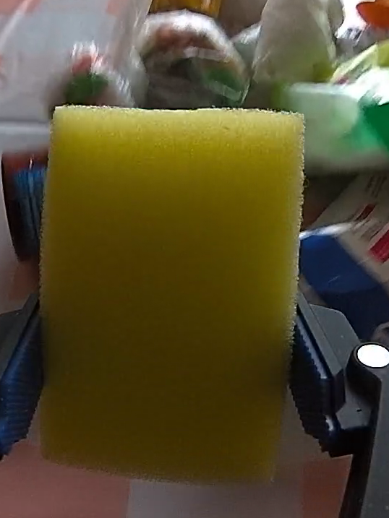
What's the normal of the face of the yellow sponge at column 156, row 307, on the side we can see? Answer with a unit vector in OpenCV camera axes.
(-0.06, 0.07, -1.00)

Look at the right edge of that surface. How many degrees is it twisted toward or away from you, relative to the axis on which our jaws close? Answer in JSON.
{"direction": "toward", "degrees": 8}

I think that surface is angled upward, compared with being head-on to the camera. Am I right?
No.

